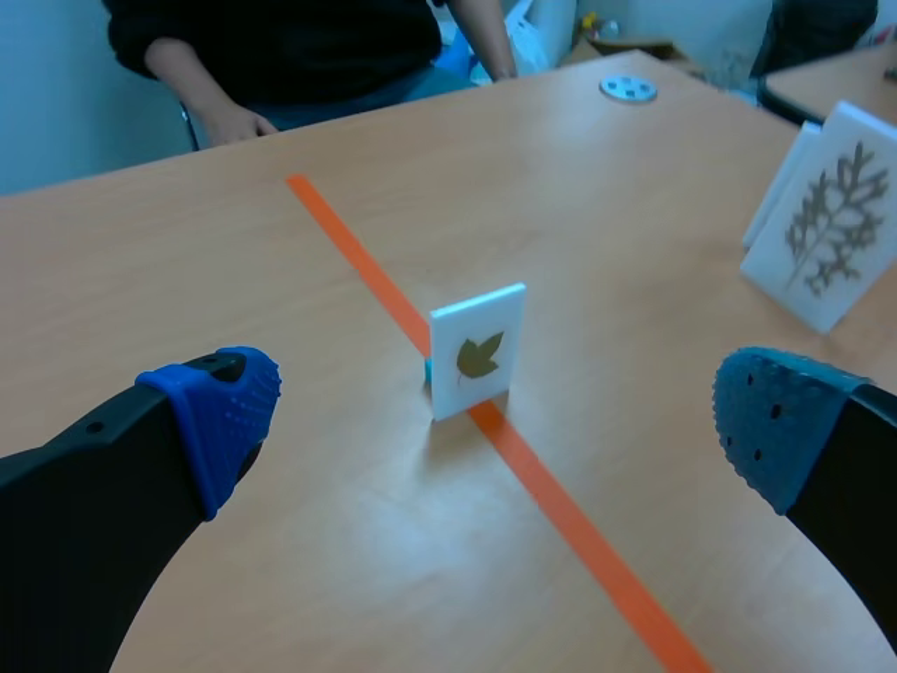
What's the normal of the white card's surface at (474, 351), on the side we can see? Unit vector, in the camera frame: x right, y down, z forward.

x=0.51, y=0.59, z=-0.63

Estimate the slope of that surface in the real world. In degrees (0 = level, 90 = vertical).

86°

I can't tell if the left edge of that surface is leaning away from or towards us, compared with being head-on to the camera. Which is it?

towards

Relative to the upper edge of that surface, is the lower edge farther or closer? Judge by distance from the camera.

farther

